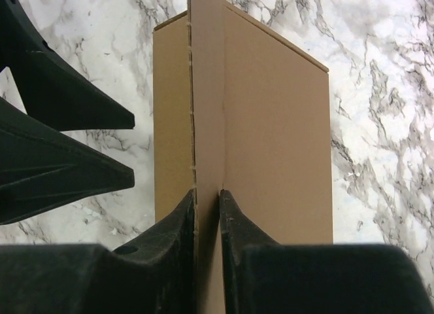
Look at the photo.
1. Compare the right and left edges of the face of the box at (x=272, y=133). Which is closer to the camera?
left
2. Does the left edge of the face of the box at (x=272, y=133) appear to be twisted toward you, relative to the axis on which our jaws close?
yes
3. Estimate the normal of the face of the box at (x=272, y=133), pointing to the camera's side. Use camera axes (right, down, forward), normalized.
[0.76, -0.05, -0.65]
